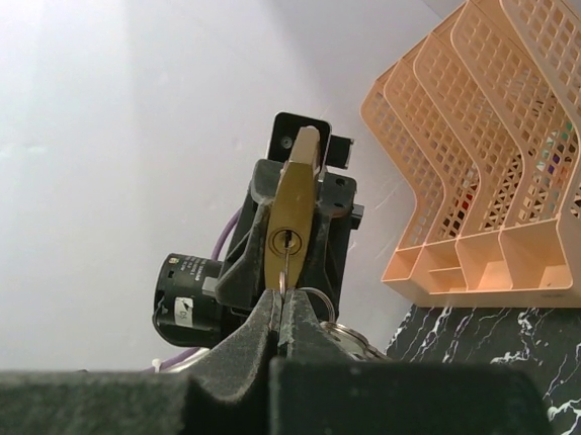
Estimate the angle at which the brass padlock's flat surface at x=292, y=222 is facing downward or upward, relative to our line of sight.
Downward by 29 degrees.

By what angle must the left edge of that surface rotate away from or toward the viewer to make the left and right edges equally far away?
Turn it toward the viewer by 1 degree.

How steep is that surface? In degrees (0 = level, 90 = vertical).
85 degrees.

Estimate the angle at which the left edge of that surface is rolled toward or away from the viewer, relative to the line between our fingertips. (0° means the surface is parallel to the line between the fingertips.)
0 degrees.

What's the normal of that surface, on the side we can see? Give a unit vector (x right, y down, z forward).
x=-0.01, y=0.48, z=-0.88

